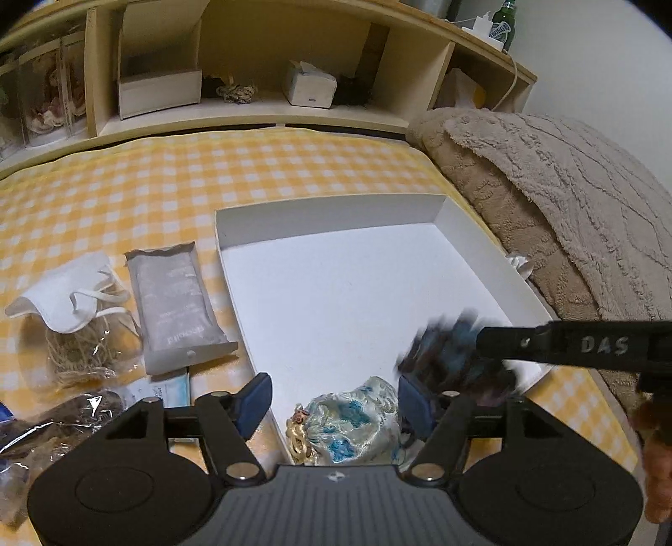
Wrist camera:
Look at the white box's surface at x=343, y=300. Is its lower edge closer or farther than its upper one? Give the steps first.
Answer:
Normal (right, down, forward): x=0.24, y=-0.66, z=-0.71
Result: closer
